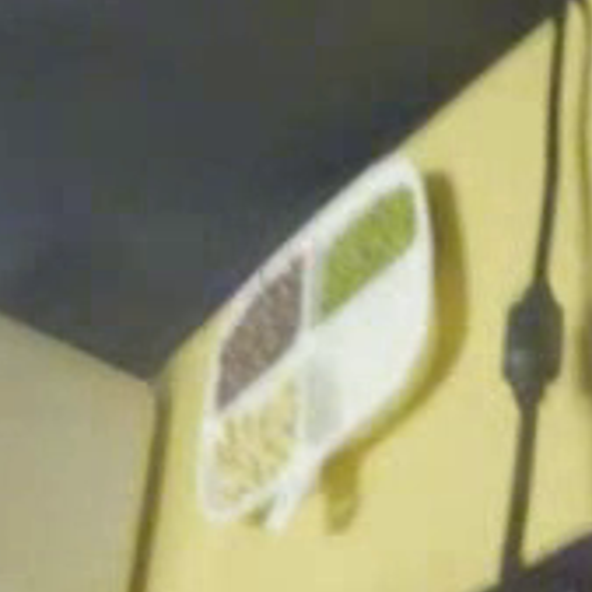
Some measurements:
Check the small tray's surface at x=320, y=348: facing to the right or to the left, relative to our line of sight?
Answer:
Left
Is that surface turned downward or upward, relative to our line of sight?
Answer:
Up
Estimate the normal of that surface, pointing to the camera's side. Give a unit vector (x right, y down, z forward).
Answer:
[-0.81, -0.46, -0.37]
